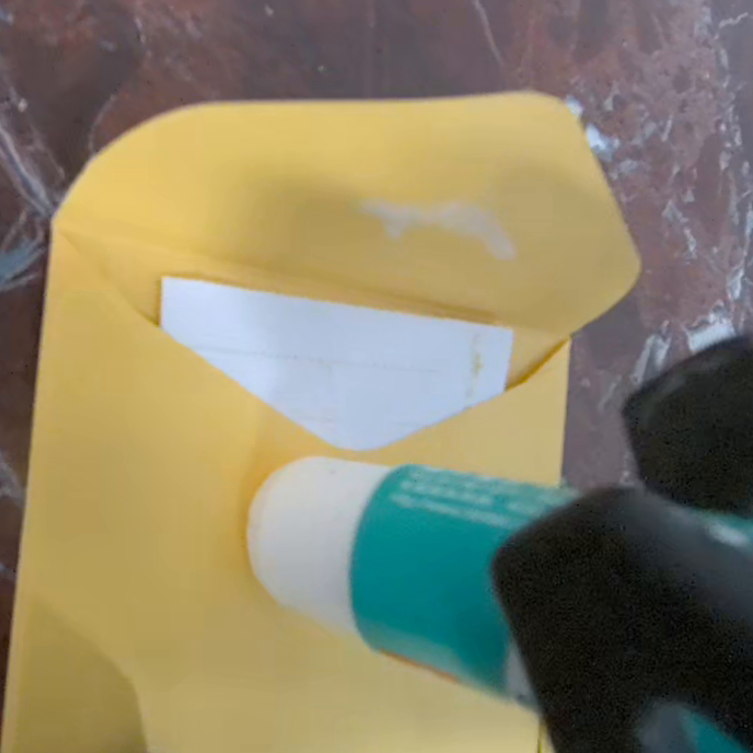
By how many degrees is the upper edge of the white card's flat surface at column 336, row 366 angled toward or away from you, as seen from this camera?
toward me by 3 degrees
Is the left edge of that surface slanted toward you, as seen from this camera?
yes
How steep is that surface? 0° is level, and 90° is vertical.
2 degrees
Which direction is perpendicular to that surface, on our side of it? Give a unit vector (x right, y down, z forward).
[0.72, 0.04, -0.70]
